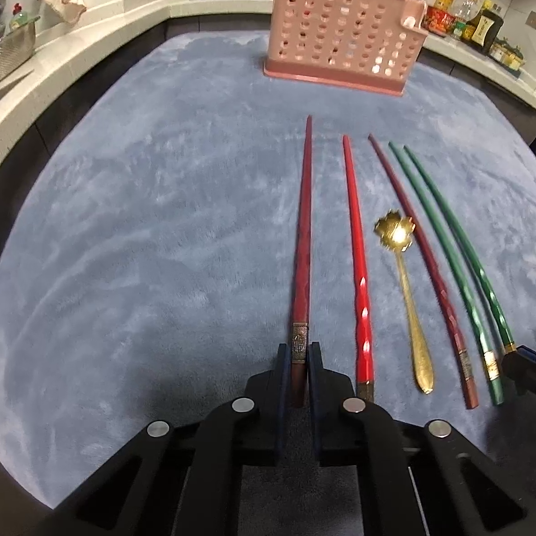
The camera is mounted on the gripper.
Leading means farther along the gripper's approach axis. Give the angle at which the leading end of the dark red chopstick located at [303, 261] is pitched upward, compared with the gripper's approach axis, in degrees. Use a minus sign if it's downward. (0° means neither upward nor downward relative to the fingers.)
48
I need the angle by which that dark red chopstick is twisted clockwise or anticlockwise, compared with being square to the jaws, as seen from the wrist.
clockwise by 4 deg
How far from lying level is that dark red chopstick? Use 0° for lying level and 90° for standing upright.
2 deg
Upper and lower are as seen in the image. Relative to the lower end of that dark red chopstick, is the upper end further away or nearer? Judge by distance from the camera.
further away
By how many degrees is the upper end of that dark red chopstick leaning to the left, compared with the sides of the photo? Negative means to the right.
-3
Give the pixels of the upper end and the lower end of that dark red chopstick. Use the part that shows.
[309, 115] and [296, 406]
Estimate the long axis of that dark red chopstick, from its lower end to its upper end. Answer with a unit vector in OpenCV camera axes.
x=0.10, y=-0.87, z=0.48
